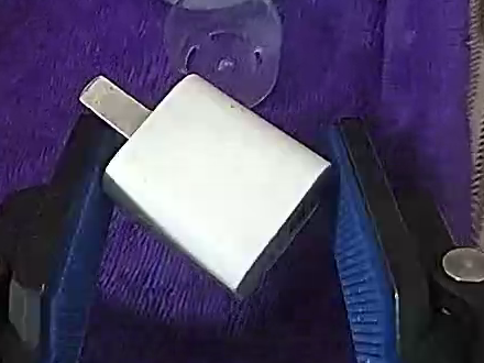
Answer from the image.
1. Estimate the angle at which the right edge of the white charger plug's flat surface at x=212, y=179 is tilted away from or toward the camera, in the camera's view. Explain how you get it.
Normal (right, down, forward): x=-0.08, y=-0.20, z=-0.98
Result: 7° toward
